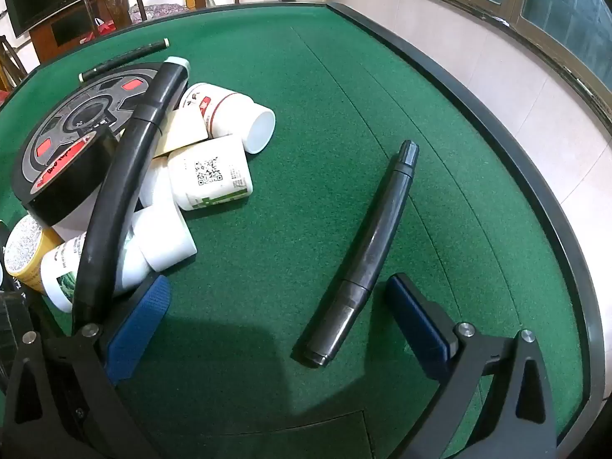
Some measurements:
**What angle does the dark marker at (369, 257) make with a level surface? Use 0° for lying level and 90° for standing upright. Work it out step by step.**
Ends: upper (413, 141); lower (311, 365)
Axis, lower to upper (right, down, forward): (0.48, -0.75, 0.45)
Up: (0.10, -0.49, -0.87)
Result: 2 degrees

